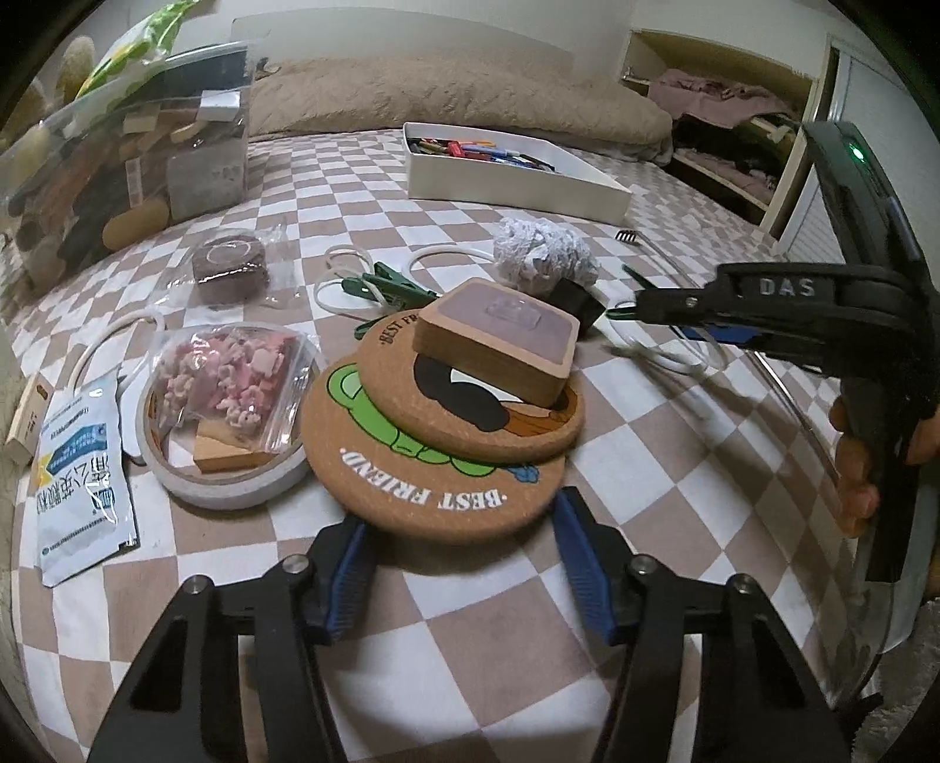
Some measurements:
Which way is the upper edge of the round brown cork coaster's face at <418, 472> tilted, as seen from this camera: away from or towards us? away
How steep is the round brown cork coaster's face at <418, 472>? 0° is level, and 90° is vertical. 9 deg
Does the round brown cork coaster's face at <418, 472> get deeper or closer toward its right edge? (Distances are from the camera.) deeper
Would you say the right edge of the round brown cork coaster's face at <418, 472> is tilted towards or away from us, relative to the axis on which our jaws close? away
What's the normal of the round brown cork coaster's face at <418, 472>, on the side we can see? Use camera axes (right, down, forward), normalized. (0.26, -0.76, -0.60)
